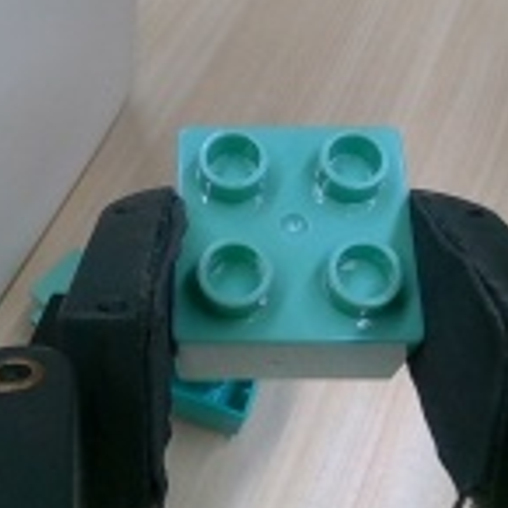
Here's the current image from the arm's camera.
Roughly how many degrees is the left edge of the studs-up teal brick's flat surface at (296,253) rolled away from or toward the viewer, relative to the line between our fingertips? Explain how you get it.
Normal (right, down, forward): x=-0.03, y=-0.45, z=-0.89
Line between the fingertips: x=1.00, y=0.00, z=0.04
Result: away by 4°

